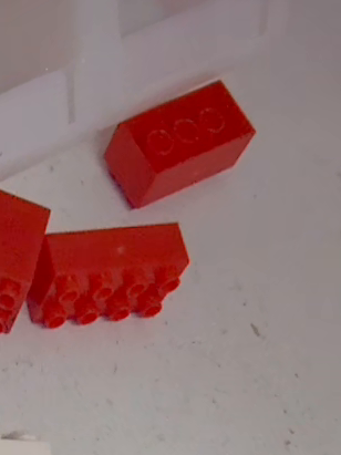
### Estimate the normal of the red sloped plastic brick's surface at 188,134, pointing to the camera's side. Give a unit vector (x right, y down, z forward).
x=0.48, y=-0.57, z=-0.67

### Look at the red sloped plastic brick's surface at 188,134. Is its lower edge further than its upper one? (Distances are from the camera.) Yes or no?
no

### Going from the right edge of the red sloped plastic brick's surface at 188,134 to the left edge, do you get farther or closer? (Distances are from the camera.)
closer

